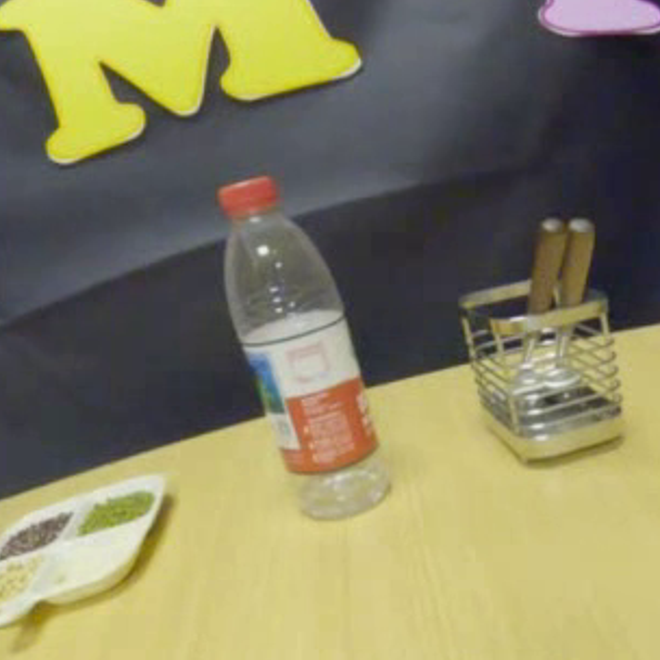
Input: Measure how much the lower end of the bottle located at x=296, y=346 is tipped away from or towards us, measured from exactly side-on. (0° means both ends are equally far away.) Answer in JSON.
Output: {"direction": "away", "degrees": 5}
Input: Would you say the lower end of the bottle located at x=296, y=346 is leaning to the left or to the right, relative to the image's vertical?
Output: Right.
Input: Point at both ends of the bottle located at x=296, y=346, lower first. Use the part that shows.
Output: x=348, y=515 and x=244, y=180
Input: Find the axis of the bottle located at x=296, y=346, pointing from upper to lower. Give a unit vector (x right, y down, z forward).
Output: (0.25, 0.97, 0.07)
